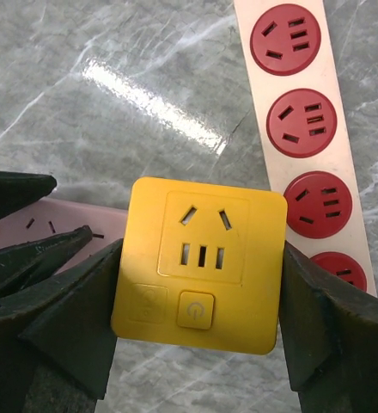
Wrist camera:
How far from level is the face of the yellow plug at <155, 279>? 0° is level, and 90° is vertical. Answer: 14°.
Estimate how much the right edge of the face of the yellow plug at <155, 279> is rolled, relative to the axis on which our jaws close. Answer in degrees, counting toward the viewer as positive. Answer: -1
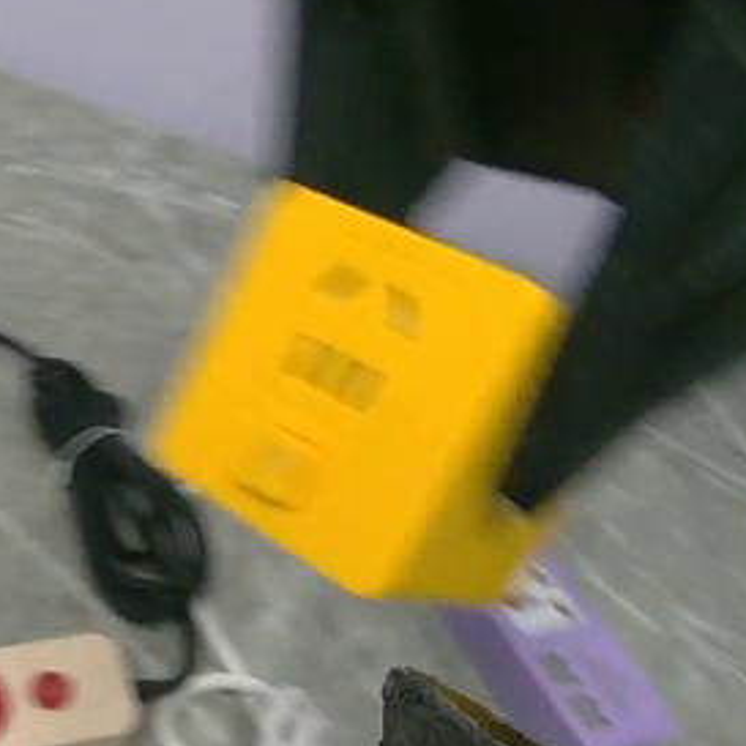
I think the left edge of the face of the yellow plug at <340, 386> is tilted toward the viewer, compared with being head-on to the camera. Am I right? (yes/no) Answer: No.
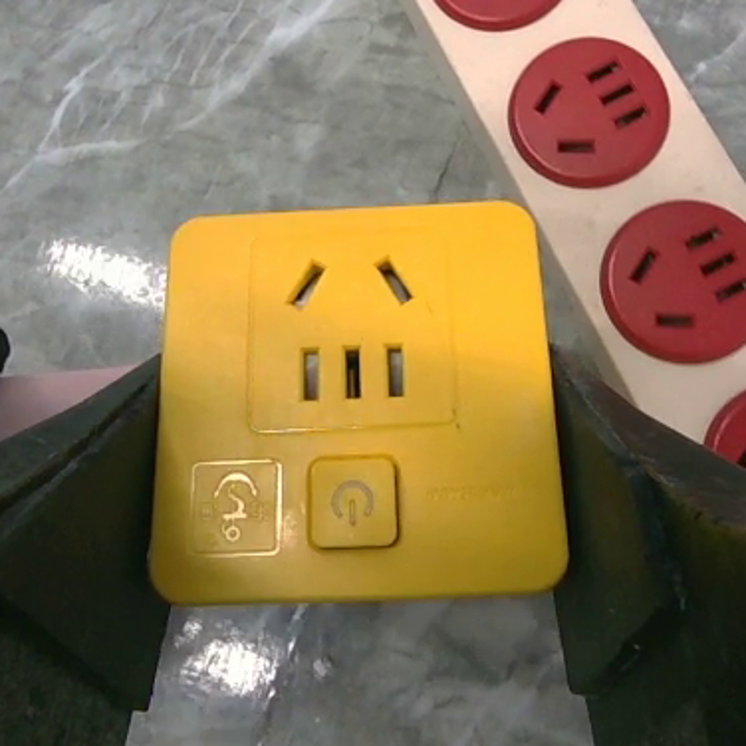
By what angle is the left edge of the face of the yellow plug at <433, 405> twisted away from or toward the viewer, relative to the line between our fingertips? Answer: Away from the viewer by 4°.
